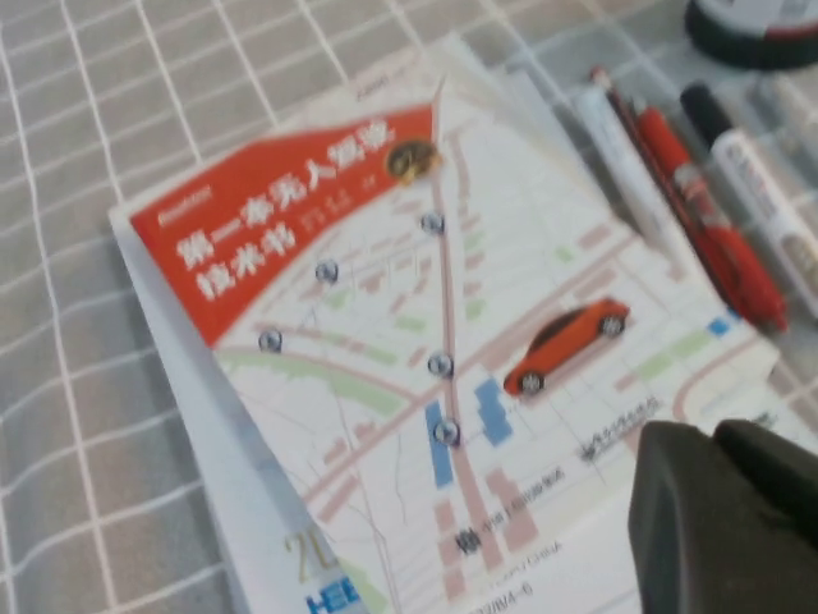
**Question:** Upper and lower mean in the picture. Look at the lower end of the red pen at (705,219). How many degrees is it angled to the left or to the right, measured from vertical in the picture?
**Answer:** 29° right

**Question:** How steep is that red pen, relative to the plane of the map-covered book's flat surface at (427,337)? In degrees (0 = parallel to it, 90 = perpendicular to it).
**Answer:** 1°

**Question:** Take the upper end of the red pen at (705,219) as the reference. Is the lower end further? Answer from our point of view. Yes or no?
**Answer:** No

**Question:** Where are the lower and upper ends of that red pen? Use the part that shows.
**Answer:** (770,336) and (643,105)

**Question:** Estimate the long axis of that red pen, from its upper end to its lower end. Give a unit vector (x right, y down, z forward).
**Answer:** x=0.23, y=0.83, z=-0.51

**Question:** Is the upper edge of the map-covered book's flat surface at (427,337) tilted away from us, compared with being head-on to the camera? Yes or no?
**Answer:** Yes

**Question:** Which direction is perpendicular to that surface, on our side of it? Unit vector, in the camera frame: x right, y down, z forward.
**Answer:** x=-0.20, y=-0.49, z=-0.85

